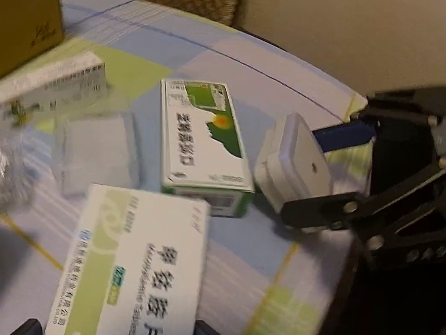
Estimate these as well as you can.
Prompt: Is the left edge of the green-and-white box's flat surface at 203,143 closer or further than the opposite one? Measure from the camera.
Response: Closer

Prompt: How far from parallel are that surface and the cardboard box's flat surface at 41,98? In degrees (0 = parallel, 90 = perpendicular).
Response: 85°

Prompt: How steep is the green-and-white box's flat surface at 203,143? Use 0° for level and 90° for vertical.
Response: 0°

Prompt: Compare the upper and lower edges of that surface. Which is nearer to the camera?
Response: The lower edge

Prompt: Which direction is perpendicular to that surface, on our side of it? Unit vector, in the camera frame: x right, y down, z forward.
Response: (0.23, -0.65, -0.72)

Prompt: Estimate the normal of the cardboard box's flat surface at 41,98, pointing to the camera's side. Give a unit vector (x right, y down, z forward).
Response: (0.65, 0.61, -0.47)

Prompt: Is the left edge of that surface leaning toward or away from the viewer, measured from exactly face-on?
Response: Toward the viewer

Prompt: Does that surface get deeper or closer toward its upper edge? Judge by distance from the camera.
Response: Closer

